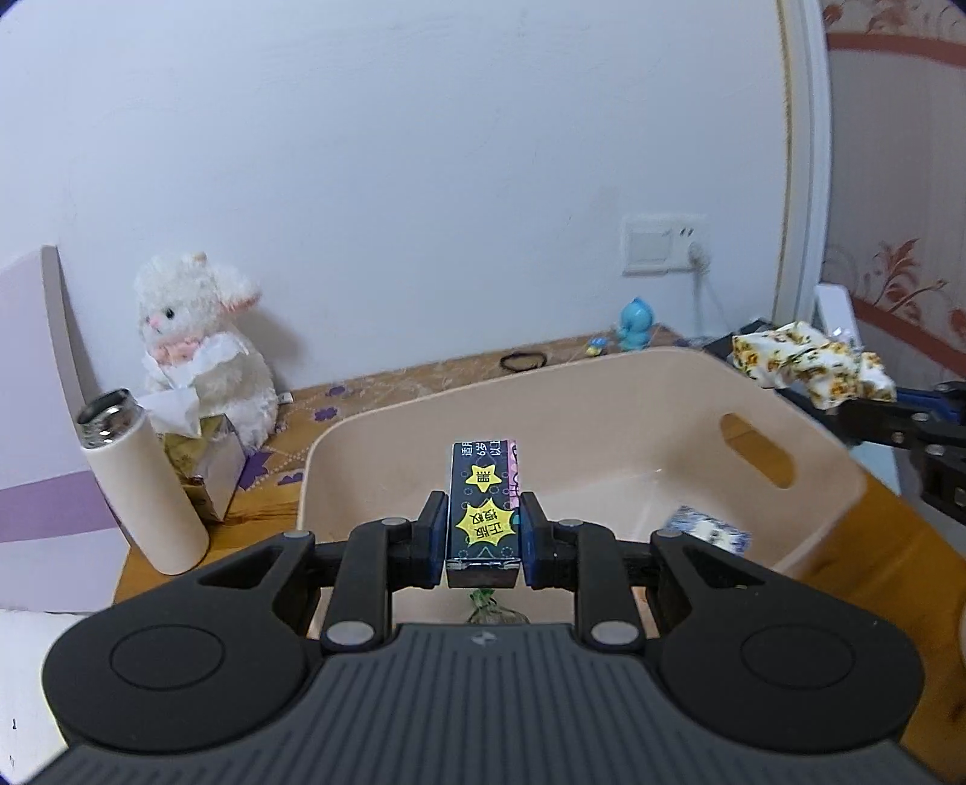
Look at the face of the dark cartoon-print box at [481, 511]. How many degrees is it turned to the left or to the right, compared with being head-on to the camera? 0 degrees.
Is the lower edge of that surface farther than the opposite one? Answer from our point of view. No.
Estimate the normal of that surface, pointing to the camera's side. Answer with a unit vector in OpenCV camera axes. (0.00, -0.78, -0.63)
